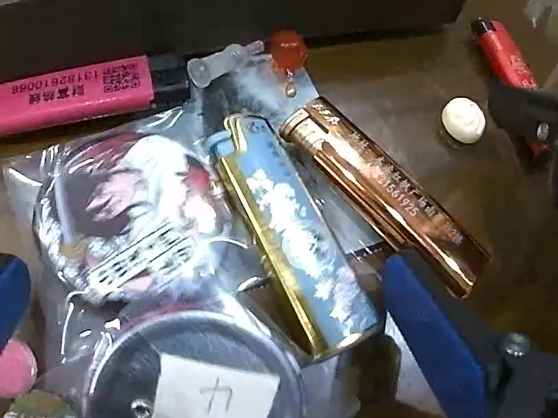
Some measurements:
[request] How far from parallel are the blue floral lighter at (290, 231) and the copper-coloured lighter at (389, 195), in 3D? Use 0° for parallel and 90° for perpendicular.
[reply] 17 deg
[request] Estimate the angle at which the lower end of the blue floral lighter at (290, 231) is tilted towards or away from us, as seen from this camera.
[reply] 17 deg towards
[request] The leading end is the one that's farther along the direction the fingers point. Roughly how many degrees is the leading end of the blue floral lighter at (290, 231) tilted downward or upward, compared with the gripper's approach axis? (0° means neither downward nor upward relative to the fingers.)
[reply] 39 deg up
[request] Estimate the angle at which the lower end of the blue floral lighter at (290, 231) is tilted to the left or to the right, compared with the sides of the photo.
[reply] 29 deg right
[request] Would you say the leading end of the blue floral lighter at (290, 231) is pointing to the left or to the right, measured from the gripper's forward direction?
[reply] left
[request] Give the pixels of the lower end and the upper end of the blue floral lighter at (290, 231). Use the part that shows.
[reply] (352, 345) and (226, 116)
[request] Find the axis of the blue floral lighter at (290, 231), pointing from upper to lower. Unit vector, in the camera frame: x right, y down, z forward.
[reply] [0.46, 0.83, -0.32]
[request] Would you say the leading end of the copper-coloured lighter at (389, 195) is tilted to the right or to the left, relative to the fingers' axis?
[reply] left
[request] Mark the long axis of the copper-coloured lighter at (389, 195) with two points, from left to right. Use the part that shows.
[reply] (294, 111) and (480, 281)
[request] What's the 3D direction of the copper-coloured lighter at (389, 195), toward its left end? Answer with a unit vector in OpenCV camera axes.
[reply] [-0.69, -0.69, 0.22]
